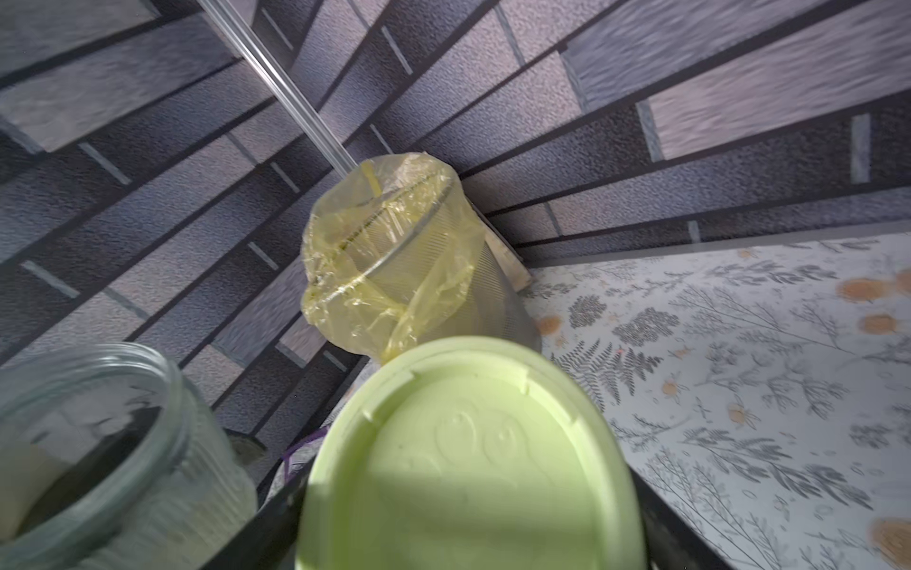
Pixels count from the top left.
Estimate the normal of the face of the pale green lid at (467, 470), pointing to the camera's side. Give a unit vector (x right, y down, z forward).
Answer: (-0.04, -0.35, -0.94)
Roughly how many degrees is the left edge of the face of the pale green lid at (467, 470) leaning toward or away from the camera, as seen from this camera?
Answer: 0 degrees.
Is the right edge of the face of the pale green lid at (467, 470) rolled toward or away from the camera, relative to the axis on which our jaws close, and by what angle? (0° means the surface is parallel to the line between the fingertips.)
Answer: 1 degree toward.
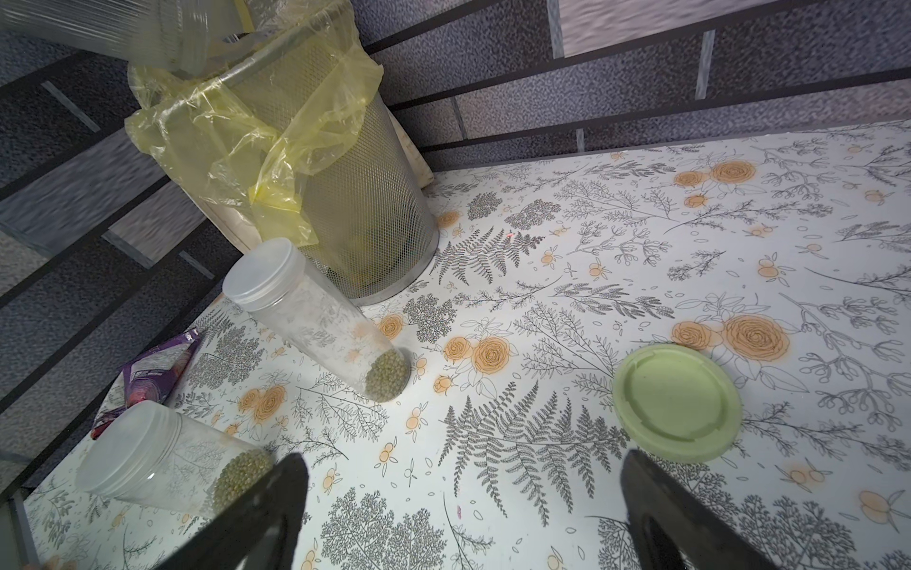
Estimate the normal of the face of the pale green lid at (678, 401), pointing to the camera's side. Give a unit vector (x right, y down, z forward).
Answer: (-0.35, -0.66, -0.67)
